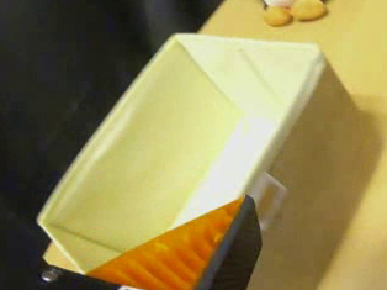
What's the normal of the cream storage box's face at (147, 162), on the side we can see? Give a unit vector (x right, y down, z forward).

x=0.56, y=0.29, z=-0.78

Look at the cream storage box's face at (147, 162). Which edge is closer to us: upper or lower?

the upper edge

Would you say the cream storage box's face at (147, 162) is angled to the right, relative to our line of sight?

yes

